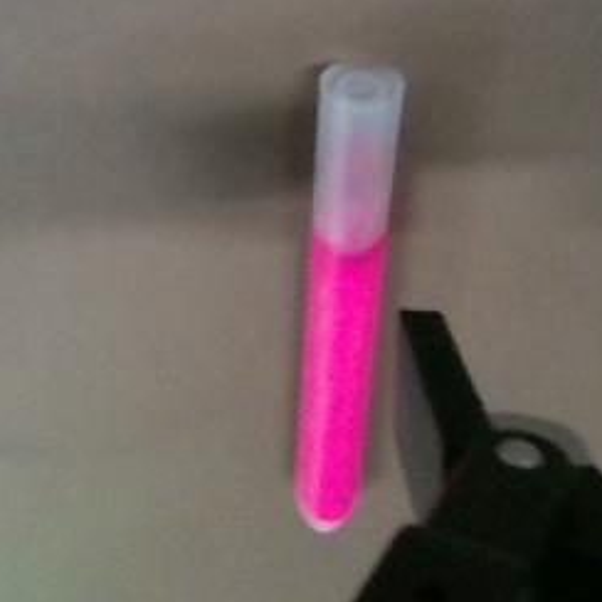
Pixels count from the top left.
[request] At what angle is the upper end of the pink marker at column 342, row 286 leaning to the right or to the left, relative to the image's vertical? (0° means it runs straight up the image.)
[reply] to the right by 5°
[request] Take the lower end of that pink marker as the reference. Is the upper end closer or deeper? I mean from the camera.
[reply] closer
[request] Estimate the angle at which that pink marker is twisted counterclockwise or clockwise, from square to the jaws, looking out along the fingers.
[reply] clockwise by 2°
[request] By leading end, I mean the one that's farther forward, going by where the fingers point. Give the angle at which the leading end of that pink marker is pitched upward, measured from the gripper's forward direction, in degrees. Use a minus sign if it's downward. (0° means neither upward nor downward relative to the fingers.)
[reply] -66
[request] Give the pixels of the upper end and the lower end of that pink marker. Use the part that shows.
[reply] column 361, row 65 and column 321, row 531
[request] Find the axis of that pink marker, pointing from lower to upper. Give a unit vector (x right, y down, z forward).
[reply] [0.05, -0.70, -0.71]
